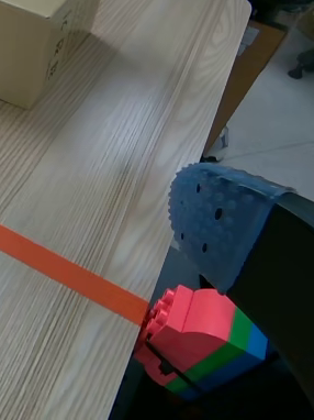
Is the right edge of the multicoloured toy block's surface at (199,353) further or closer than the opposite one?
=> closer
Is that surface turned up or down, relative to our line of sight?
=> down
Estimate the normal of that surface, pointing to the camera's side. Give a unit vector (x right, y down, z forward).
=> x=-0.24, y=0.61, z=-0.75
